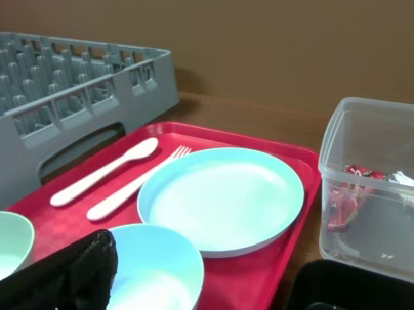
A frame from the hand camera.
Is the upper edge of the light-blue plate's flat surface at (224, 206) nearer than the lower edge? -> No
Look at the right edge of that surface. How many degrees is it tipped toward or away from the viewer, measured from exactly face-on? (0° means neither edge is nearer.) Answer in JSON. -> {"direction": "toward", "degrees": 5}
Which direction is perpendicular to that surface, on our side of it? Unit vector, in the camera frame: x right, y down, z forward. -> x=-0.08, y=-0.85, z=-0.53
